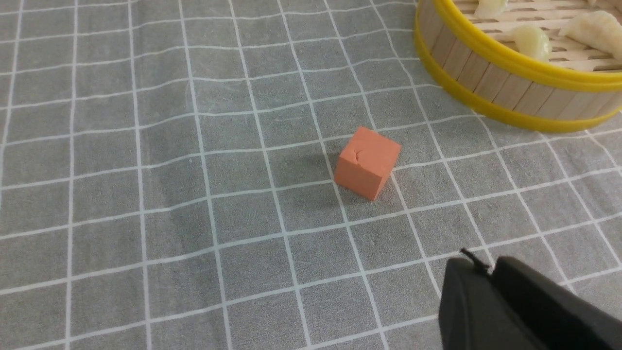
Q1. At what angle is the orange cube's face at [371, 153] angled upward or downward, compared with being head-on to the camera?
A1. upward by 37 deg

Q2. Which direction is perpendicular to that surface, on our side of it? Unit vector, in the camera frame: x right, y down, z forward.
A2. [0.06, -0.55, -0.83]

